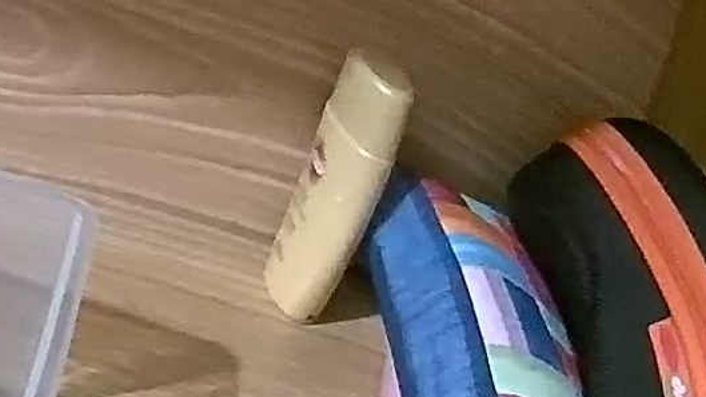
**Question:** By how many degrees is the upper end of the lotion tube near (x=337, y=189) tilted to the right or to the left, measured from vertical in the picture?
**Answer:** Right by 21°

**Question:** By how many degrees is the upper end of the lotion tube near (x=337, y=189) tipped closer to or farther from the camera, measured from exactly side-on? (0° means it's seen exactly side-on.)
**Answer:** Closer by 25°

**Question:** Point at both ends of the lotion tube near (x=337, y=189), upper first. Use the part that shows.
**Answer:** (x=381, y=59) and (x=284, y=315)

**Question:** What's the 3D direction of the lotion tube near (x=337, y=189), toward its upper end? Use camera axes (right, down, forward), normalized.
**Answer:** (0.39, -0.82, -0.41)

